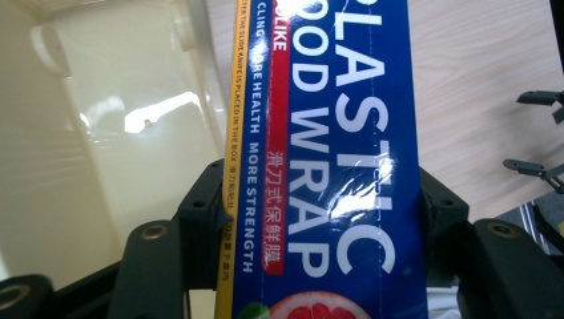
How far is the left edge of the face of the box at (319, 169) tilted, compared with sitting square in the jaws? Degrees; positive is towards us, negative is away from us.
3

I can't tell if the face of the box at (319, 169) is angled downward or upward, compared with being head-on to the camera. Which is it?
upward

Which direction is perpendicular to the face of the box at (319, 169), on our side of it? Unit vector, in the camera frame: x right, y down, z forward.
[0.05, -0.22, -0.97]

